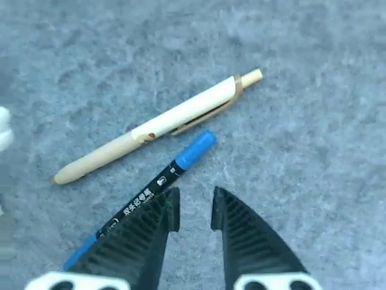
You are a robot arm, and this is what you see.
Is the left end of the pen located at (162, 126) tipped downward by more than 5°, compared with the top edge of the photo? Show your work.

Ends: left (53, 181); right (261, 74)
Result: yes

